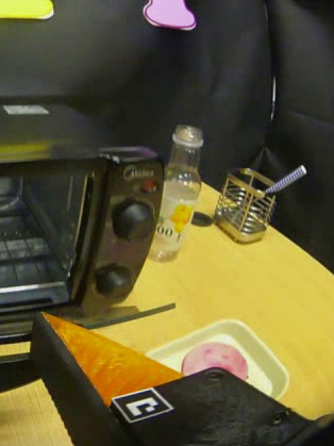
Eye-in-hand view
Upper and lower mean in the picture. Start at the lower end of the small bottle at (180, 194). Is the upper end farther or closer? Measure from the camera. Closer.
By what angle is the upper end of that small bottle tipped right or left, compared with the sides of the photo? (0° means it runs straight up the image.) 11 degrees right.
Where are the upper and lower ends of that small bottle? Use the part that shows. (189, 126) and (163, 261)
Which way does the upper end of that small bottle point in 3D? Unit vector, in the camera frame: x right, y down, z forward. [0.20, -0.94, -0.27]
